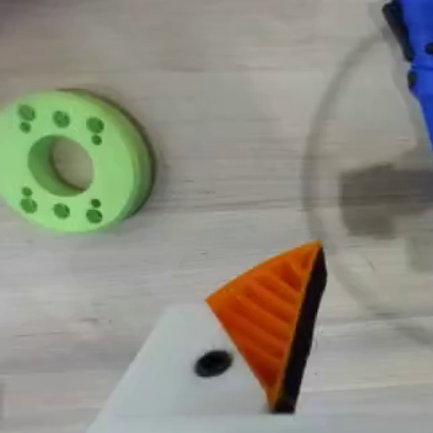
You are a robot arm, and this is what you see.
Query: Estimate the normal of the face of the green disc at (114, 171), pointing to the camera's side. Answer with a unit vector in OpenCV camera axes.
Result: (-0.33, 0.23, -0.91)
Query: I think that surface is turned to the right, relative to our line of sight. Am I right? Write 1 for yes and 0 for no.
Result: 0
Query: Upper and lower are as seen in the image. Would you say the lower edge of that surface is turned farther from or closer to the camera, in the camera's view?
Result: Farther
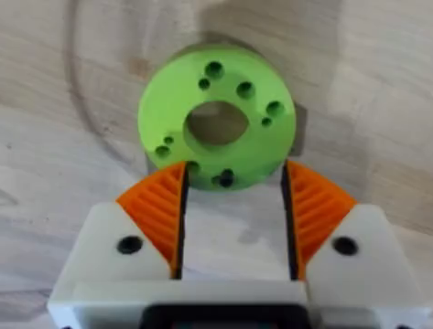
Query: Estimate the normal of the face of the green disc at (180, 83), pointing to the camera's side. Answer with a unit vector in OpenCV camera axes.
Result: (-0.04, 0.53, -0.84)
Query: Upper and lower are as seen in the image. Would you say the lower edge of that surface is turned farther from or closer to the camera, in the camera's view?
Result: Farther
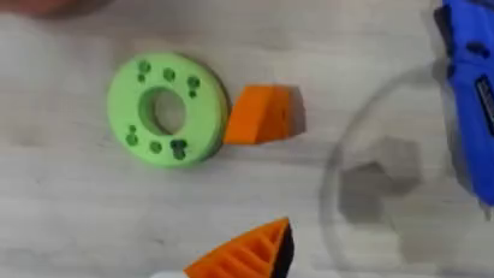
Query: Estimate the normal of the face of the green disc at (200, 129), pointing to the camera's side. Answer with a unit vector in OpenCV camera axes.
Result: (-0.34, 0.05, -0.94)
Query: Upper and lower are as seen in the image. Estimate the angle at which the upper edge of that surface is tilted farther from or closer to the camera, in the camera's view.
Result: 2° closer
